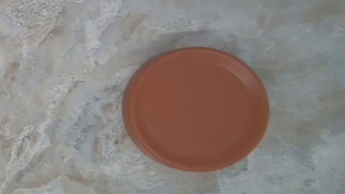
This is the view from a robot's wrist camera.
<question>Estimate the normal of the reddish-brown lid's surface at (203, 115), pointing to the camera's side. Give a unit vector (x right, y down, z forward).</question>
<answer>(0.26, 0.02, -0.97)</answer>
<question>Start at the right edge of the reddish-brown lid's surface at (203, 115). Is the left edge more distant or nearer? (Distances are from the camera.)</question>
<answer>Nearer</answer>
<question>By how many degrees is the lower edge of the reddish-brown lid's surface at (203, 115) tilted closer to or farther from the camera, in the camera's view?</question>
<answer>4 deg farther</answer>
